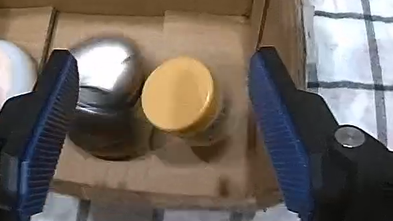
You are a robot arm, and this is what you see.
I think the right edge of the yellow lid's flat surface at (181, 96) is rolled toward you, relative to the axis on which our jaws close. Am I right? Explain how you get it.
Normal (right, down, forward): (-0.21, -0.21, -0.96)
Line between the fingertips: (1.00, -0.01, 0.09)
Result: Yes.
